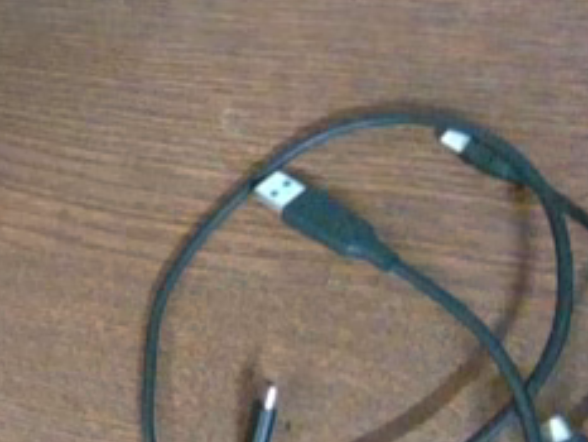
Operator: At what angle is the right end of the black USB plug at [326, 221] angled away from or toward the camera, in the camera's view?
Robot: Toward by 3°
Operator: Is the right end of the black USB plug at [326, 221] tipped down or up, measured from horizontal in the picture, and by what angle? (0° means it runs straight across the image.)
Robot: Down by 32°
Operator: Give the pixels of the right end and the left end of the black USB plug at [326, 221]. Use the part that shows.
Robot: [396, 264] and [259, 180]
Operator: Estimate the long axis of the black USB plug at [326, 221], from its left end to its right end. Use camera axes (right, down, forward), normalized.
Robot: x=0.83, y=0.55, z=-0.07
